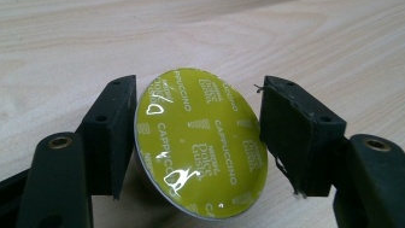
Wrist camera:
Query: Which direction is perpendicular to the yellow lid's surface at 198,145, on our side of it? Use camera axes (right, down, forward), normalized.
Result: x=0.27, y=-0.43, z=-0.86
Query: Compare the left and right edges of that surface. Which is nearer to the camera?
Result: left
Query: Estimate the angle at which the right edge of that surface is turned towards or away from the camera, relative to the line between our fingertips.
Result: away by 11 deg
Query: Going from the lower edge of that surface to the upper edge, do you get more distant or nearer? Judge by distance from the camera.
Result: more distant
